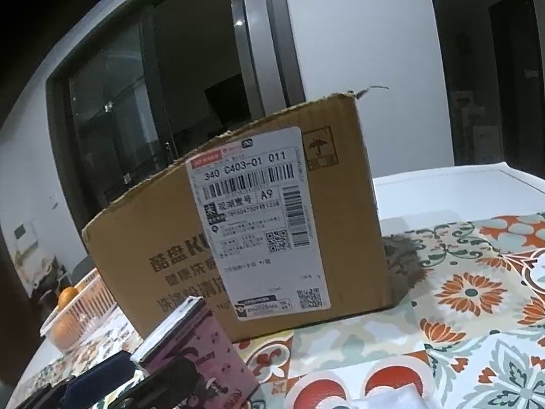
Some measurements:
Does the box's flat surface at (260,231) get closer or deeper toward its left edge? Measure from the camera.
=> Deeper.
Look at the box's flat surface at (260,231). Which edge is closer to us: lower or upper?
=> The upper edge.
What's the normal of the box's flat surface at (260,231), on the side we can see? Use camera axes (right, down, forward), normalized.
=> (-0.23, 0.31, -0.92)
